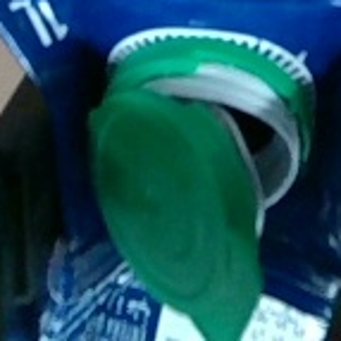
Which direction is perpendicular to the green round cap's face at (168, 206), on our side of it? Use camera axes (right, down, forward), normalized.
(-0.58, 0.45, -0.68)
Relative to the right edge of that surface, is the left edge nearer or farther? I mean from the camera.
Farther.
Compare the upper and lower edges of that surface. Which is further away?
Lower.
